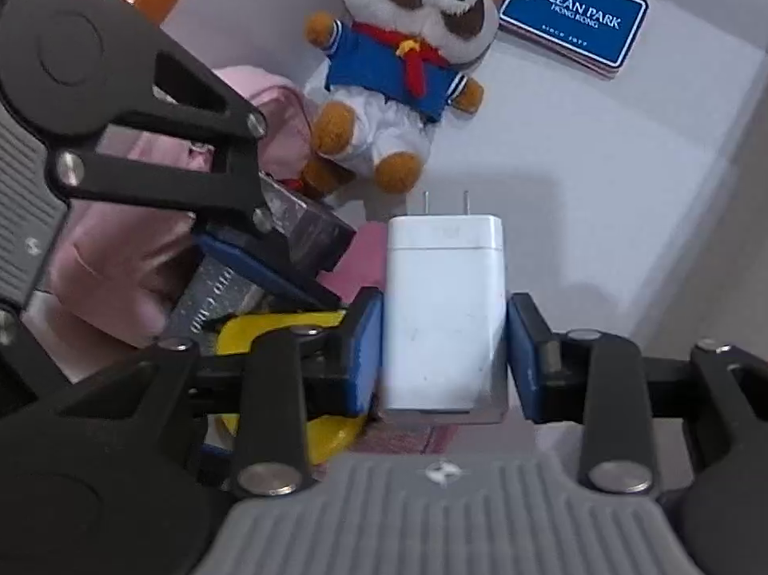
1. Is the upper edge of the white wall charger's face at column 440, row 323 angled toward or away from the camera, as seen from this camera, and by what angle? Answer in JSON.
{"direction": "away", "degrees": 16}
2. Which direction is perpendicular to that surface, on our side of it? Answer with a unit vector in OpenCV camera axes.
x=-0.16, y=-0.33, z=-0.93
